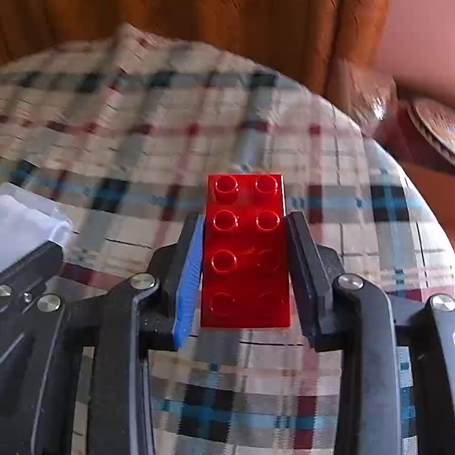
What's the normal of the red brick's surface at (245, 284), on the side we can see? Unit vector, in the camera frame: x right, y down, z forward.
(-0.13, -0.18, -0.98)
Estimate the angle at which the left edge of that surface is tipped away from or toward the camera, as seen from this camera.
4 deg away.
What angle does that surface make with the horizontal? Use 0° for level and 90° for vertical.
17 deg.
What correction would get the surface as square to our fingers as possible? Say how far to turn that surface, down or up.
Turn it 41 deg down.
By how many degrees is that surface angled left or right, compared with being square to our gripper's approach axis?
6 deg left.
